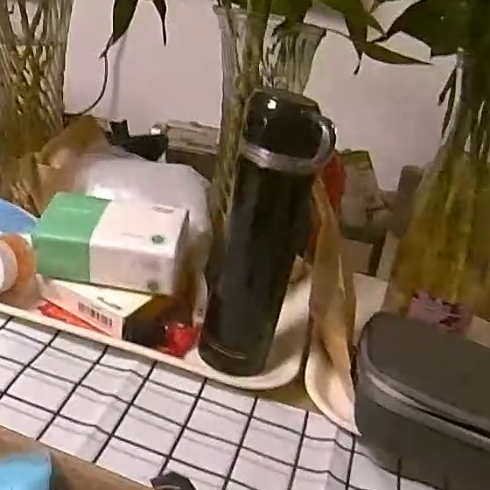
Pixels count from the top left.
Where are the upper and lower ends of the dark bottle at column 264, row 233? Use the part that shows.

column 294, row 93 and column 225, row 372

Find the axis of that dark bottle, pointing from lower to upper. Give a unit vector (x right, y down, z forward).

x=0.24, y=-0.88, z=-0.40

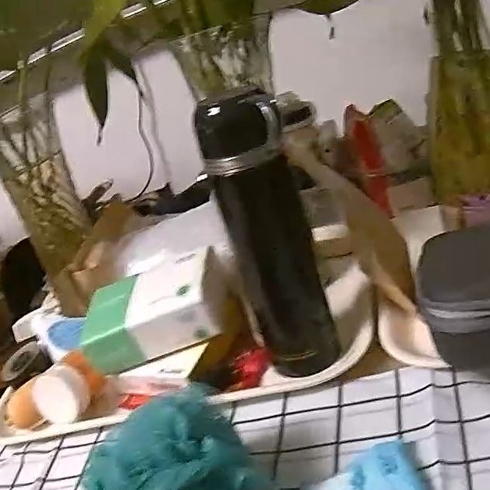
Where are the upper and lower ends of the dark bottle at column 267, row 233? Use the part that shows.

column 226, row 93 and column 312, row 373

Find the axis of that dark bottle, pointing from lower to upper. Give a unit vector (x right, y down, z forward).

x=-0.30, y=-0.87, z=-0.38

